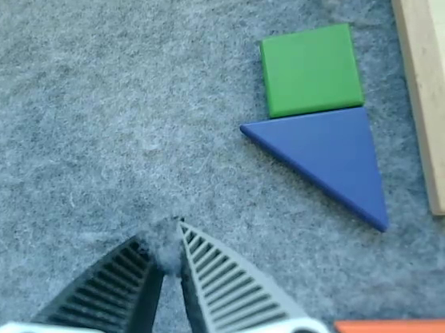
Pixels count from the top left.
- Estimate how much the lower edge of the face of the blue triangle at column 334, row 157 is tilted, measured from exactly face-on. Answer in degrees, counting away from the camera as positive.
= -13
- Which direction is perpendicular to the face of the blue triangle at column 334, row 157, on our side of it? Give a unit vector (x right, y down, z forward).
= x=-0.17, y=-0.21, z=-0.96
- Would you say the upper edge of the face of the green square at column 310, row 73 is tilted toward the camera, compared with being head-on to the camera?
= No.
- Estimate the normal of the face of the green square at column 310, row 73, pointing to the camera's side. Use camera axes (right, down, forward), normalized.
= x=-0.17, y=-0.21, z=-0.96
